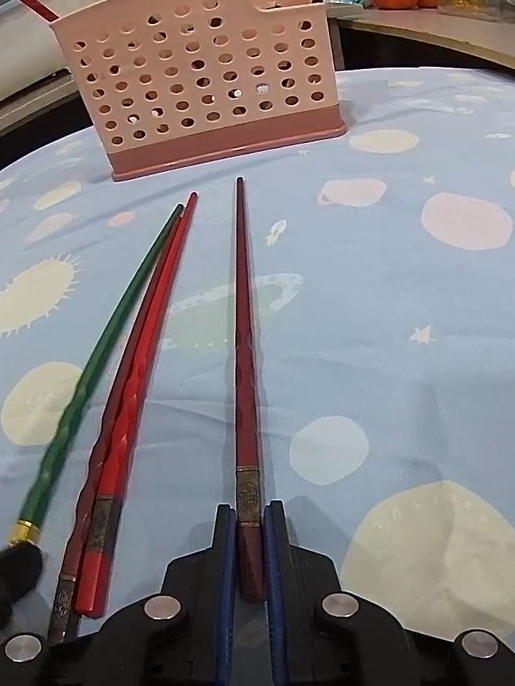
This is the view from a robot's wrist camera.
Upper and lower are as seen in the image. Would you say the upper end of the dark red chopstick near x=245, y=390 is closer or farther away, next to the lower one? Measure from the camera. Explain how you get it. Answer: Ends: upper x=239, y=178; lower x=252, y=602
Axis, lower to upper (right, down, forward): (-0.04, -0.70, 0.71)
Result: Farther away
